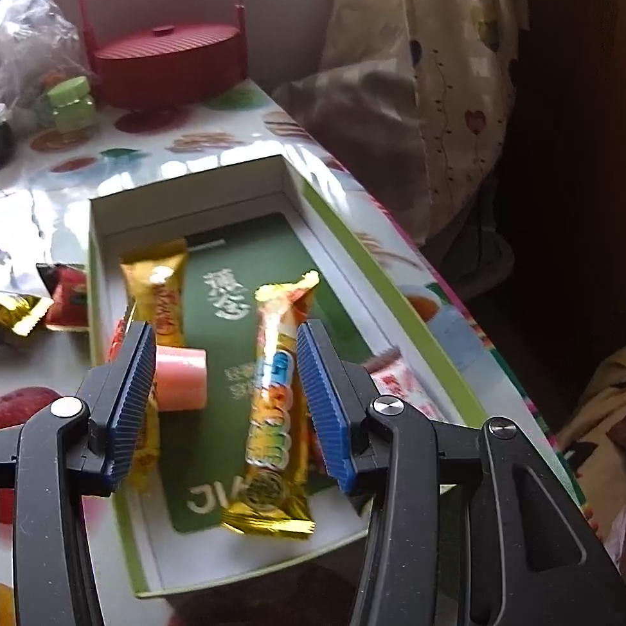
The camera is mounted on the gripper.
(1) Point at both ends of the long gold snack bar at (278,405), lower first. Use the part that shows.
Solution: (271,537) and (280,270)
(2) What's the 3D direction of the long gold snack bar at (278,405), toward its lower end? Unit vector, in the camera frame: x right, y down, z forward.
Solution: (0.05, 0.80, -0.59)
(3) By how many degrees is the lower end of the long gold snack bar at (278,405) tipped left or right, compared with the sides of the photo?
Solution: Left by 2 degrees
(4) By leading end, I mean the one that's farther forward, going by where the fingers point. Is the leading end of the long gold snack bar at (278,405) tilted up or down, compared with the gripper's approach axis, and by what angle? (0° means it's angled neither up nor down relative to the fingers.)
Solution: Up by 27 degrees
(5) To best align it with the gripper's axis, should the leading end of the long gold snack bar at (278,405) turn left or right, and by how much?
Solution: Turn it left by 6 degrees
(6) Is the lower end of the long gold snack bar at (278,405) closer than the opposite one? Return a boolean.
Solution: True
